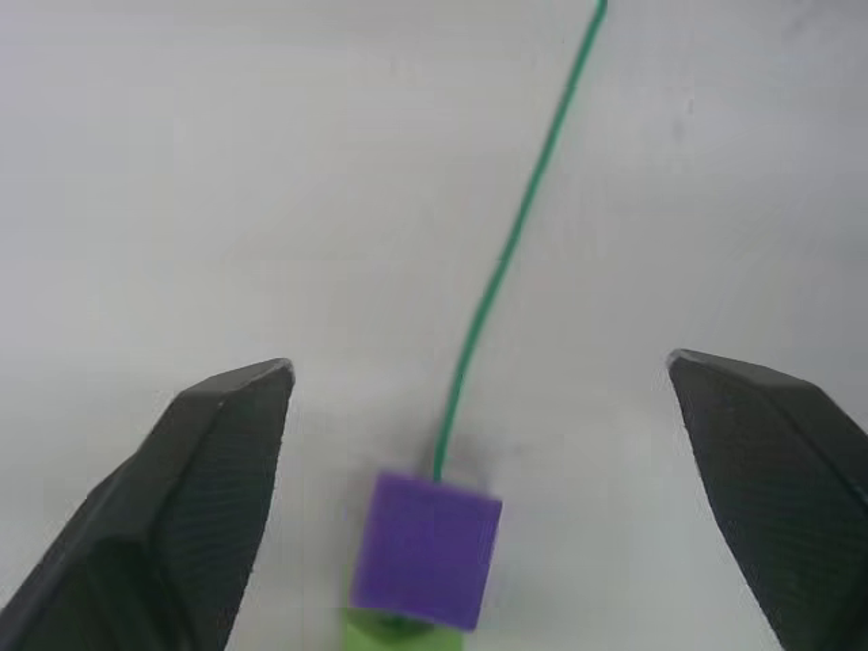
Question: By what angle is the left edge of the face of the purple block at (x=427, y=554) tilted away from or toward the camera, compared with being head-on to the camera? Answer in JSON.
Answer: {"direction": "away", "degrees": 3}

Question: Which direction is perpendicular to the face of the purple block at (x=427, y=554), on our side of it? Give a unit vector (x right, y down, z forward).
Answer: x=-0.05, y=-0.32, z=-0.95

